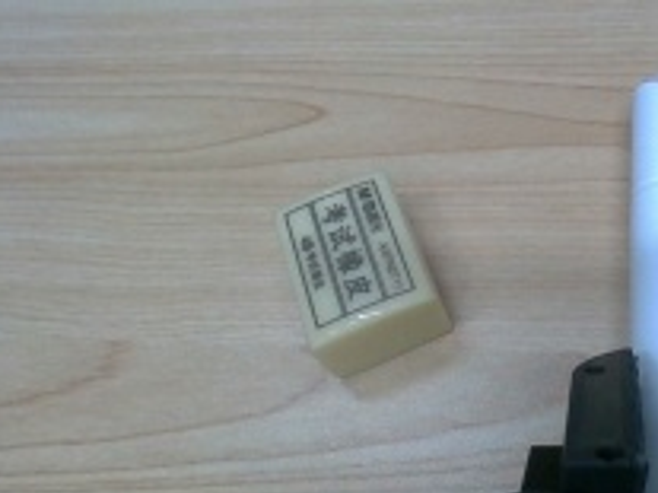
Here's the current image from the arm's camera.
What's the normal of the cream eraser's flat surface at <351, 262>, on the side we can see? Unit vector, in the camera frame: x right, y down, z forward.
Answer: [-0.39, -0.56, -0.73]
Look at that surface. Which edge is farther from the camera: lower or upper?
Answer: upper
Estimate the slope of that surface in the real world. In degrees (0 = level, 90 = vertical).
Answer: 1°
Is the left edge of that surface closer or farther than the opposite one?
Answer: farther
